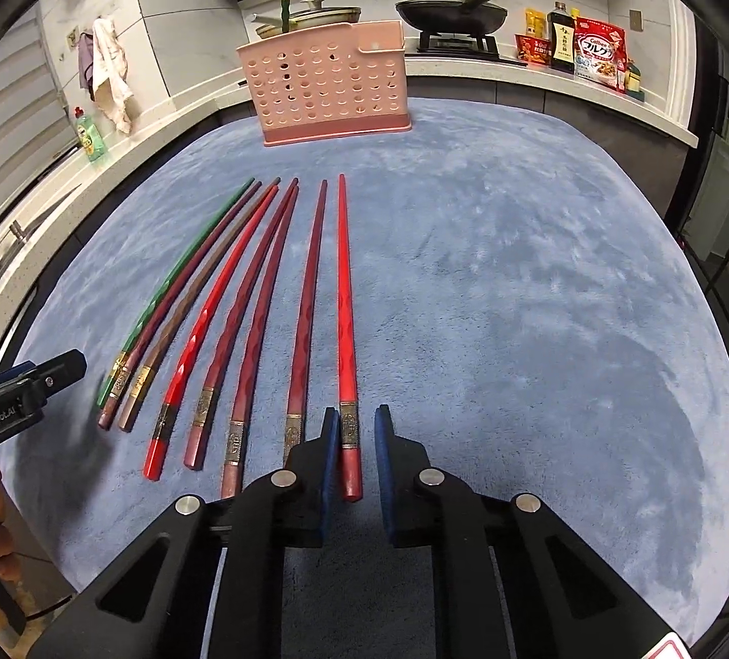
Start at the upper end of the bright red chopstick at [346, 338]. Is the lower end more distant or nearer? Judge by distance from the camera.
Nearer
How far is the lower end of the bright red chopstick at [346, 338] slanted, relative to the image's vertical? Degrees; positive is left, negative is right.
-2
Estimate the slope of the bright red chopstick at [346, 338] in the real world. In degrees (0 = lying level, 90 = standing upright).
0°
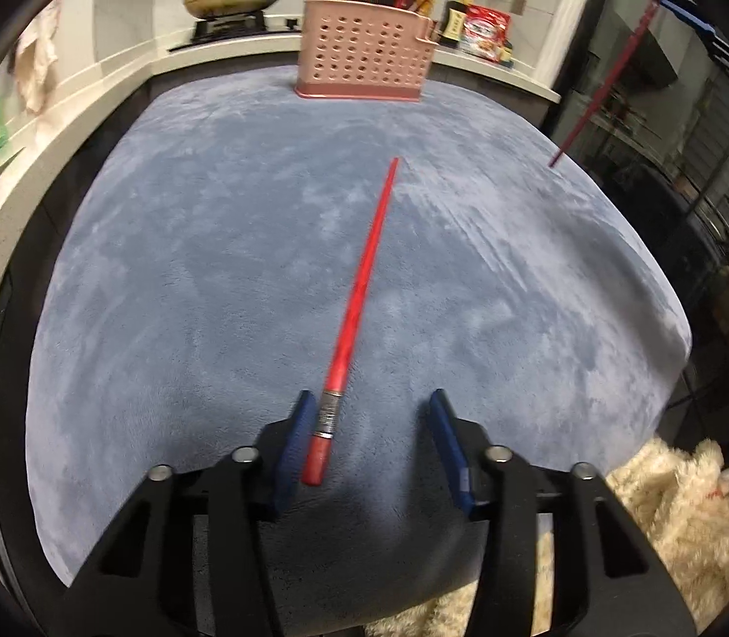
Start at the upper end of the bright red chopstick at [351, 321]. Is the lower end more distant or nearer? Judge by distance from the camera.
Nearer
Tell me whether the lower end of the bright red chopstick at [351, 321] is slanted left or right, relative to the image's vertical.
Left
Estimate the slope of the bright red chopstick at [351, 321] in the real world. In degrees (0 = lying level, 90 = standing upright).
0°
